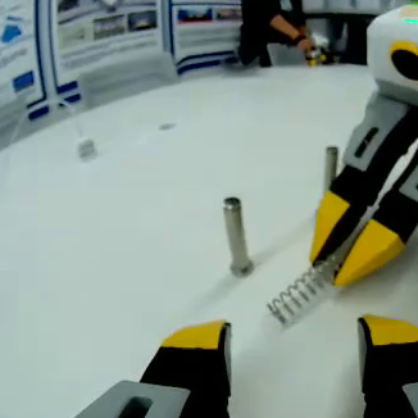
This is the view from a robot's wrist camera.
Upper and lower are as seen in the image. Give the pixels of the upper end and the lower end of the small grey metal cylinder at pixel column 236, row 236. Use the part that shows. column 230, row 197 and column 242, row 275
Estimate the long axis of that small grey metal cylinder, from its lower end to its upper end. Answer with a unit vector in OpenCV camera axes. x=-0.16, y=-0.81, z=-0.56
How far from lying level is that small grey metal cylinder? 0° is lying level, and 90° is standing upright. 90°
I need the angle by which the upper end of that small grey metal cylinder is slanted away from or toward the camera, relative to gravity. 0°
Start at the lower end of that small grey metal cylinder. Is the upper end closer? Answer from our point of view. yes
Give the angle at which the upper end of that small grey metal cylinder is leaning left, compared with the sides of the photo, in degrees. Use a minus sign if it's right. 9
